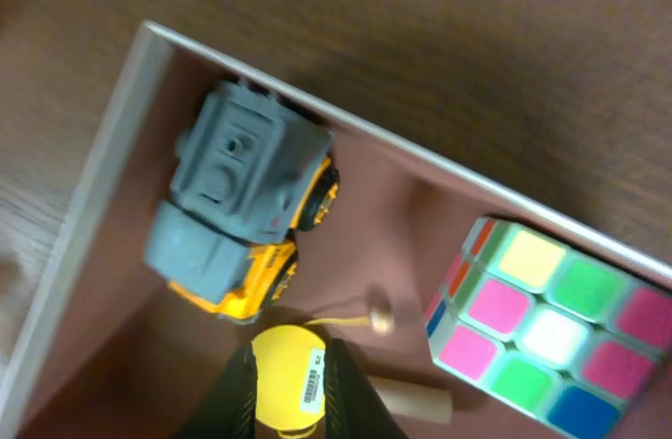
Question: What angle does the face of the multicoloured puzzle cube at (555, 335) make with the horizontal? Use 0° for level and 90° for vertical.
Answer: 3 degrees.

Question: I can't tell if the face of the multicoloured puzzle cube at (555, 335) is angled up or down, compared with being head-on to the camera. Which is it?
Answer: Down.

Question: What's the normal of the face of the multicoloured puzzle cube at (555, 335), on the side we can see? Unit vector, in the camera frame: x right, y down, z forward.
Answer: (-0.16, 0.08, -0.98)

